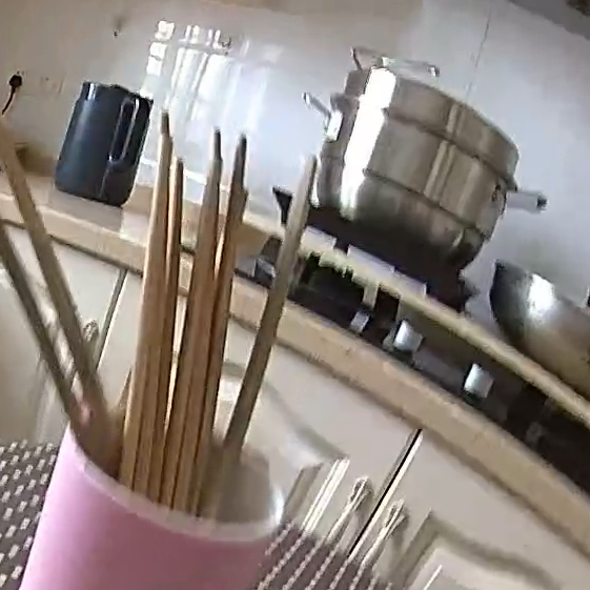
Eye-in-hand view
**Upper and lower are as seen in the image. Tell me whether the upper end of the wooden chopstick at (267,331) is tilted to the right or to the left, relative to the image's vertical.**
To the right.

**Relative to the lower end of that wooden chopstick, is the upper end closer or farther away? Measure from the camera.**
Farther away.

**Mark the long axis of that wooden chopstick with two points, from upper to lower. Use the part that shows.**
(312,156) and (211,505)

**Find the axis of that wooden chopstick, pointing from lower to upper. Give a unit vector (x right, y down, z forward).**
(0.27, -0.90, 0.34)

